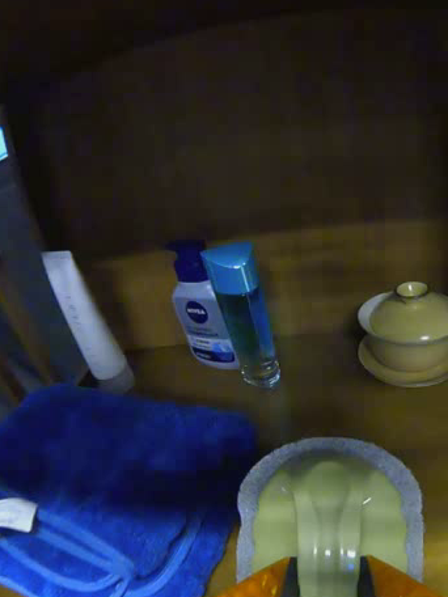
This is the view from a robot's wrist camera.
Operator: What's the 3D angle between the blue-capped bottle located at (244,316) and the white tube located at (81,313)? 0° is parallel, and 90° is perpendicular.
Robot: 5°
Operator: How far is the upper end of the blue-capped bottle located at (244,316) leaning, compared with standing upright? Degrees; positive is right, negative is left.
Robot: 0
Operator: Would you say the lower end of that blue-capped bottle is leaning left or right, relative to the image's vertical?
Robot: right
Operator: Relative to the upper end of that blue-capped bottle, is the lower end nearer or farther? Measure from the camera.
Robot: farther
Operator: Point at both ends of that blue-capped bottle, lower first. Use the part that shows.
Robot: (267,387) and (224,245)
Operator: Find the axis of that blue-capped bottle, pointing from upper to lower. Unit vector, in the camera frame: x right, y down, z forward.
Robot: x=0.25, y=0.85, z=0.46
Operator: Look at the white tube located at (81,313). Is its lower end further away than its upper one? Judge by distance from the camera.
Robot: yep
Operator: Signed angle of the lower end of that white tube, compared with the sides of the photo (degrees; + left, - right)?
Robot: -26
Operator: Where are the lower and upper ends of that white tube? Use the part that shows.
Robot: (116,377) and (52,248)
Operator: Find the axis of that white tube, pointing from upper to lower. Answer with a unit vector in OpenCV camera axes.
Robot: x=0.26, y=0.89, z=0.38
